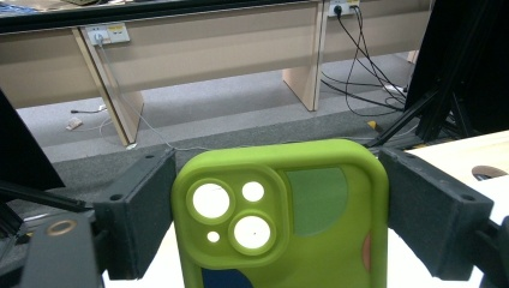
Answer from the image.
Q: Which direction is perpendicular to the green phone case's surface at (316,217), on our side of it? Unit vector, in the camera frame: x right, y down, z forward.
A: (0.04, 0.14, -0.99)
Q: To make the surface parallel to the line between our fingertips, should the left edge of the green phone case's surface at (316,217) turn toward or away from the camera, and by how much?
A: turn it 2 degrees away from the camera
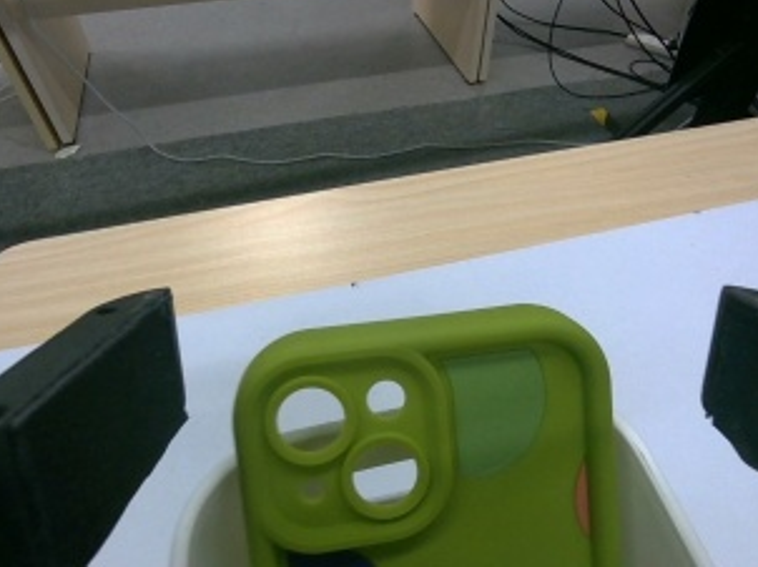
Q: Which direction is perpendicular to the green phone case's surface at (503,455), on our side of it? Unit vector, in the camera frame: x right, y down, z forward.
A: (0.11, 0.10, -0.99)
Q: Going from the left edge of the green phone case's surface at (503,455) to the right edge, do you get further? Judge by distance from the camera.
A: yep
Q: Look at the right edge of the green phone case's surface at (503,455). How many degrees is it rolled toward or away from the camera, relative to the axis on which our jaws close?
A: 8 degrees away
